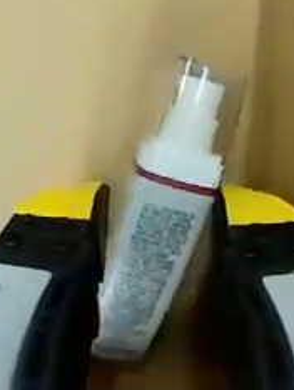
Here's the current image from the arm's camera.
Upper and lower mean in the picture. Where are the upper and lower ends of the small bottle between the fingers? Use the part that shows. (208, 64) and (110, 361)
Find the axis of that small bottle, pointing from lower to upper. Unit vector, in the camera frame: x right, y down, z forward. [0.30, -0.95, -0.12]
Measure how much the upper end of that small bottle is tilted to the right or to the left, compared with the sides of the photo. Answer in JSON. {"direction": "right", "degrees": 18}
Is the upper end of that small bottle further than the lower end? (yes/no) No.
